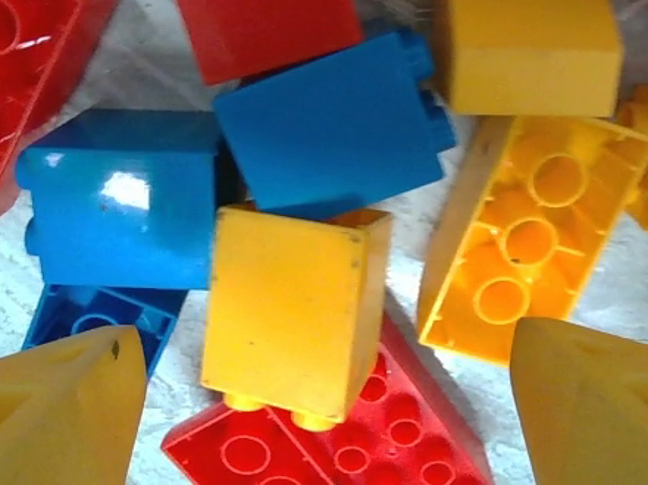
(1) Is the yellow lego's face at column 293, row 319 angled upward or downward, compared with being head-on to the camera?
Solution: down
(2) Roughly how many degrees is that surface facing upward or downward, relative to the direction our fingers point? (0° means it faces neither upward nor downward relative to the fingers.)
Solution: 26 degrees up
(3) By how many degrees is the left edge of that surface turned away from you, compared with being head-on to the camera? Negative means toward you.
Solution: 19
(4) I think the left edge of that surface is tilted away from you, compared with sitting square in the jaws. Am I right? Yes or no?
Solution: yes
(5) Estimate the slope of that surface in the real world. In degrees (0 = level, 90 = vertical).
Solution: 22 degrees
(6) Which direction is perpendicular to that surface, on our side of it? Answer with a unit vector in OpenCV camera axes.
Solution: x=-0.26, y=0.18, z=-0.95
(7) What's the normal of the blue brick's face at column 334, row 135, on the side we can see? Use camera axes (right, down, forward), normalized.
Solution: x=-0.02, y=0.46, z=-0.89
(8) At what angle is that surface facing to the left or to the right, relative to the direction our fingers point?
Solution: 1 degree left
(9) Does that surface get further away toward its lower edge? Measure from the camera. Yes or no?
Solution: yes
